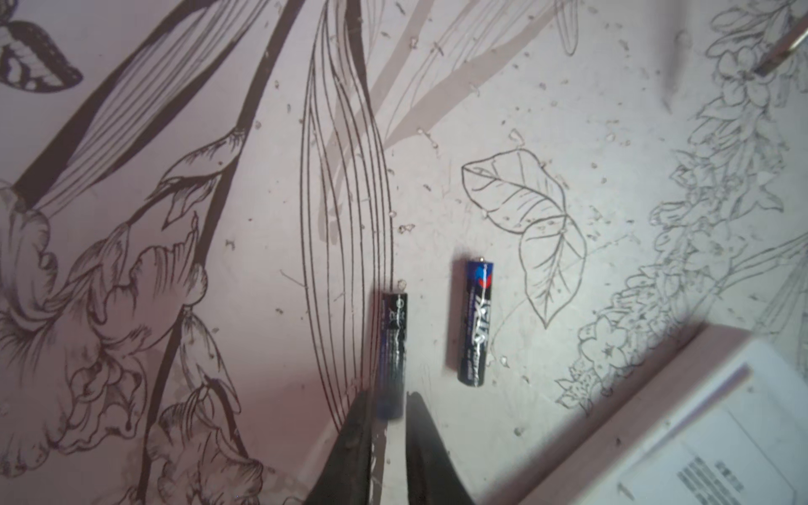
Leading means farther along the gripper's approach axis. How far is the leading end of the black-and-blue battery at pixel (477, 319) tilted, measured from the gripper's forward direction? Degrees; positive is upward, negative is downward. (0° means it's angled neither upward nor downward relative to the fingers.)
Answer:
68
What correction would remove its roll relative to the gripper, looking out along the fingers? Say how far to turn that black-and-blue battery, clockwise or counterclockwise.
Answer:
turn it counterclockwise by 3°
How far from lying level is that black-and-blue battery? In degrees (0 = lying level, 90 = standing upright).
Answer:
3°
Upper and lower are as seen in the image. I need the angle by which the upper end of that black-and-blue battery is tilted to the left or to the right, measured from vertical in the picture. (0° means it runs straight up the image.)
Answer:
to the right by 4°
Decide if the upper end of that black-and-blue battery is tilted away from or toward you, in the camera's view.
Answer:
toward me
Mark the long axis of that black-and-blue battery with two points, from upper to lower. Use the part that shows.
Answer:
(481, 258) and (472, 386)
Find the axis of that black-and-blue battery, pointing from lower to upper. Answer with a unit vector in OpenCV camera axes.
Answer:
[0.05, -0.99, -0.10]
